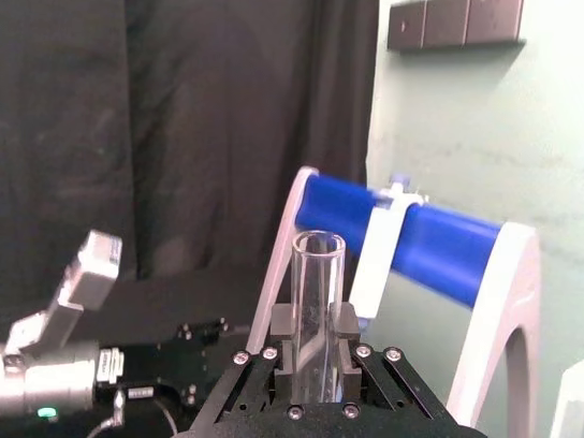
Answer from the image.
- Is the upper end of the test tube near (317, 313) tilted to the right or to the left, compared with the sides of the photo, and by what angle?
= 1° right
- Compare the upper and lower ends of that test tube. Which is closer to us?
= Upper
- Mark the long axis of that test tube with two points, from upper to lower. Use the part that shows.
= (318, 231) and (315, 404)
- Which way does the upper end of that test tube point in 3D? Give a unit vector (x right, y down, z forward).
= x=0.01, y=-0.95, z=-0.30
